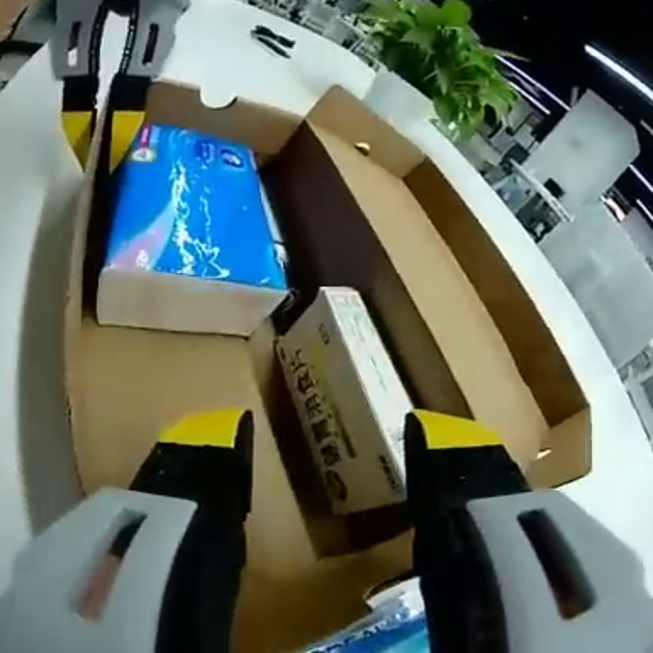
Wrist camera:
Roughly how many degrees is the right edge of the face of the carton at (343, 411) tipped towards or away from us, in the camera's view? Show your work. Normal (right, down, forward): [-0.77, 0.01, -0.63]
Result: towards us by 49°
